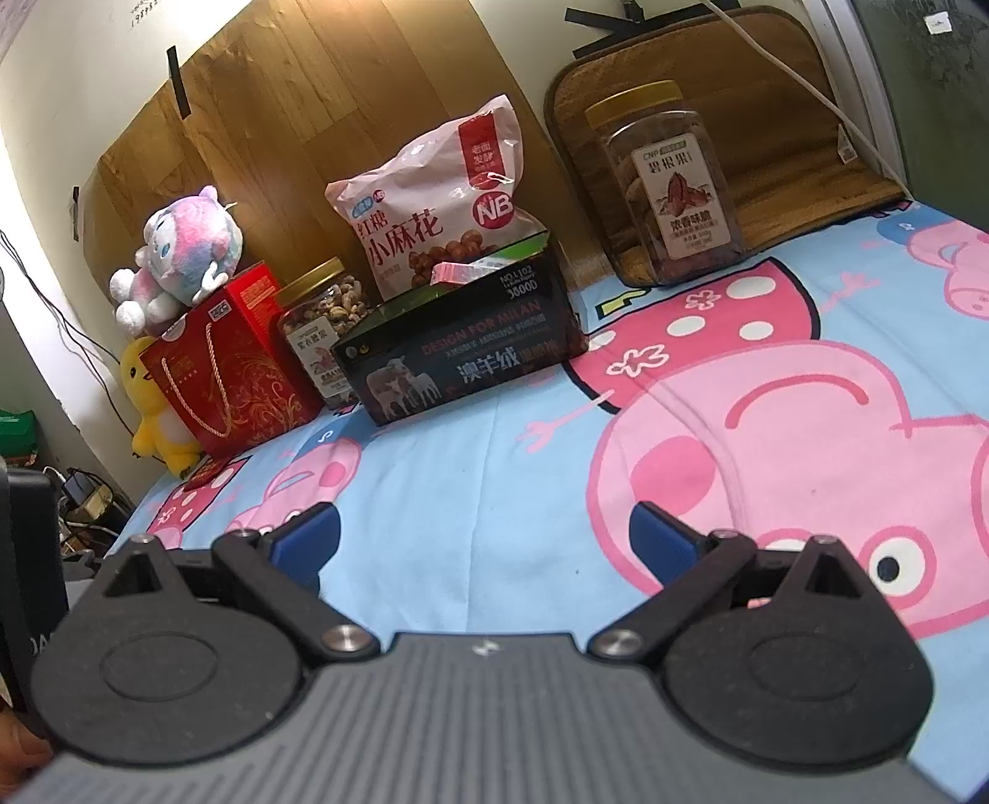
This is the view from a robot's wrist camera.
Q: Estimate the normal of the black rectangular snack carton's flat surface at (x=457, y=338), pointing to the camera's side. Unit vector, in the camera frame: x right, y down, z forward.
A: x=-0.15, y=0.49, z=-0.86
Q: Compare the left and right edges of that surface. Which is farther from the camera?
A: left
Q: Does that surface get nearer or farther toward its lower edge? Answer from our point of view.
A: farther
